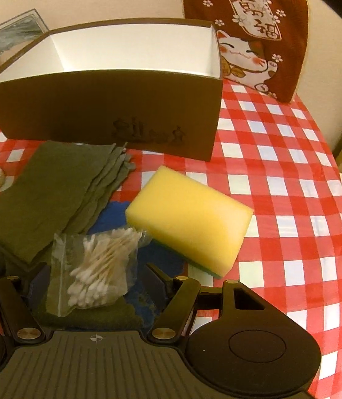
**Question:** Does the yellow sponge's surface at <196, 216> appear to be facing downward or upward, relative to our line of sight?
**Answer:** up

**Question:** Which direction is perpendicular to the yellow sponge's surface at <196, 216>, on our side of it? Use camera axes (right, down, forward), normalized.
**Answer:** (0.04, -0.55, -0.83)

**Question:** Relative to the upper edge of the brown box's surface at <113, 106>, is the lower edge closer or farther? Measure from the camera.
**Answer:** farther

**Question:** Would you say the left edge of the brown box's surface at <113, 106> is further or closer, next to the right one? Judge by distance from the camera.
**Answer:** further

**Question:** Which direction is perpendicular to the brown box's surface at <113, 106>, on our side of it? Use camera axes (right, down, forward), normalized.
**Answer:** (-0.21, 0.83, -0.51)

